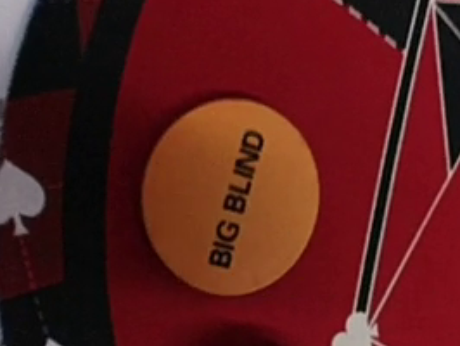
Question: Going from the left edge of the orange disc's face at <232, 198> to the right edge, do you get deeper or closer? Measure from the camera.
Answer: Deeper.

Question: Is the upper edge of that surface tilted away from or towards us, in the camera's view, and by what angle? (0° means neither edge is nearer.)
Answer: Towards by 3°.

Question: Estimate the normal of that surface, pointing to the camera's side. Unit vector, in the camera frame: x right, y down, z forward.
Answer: (0.39, 0.01, -0.92)

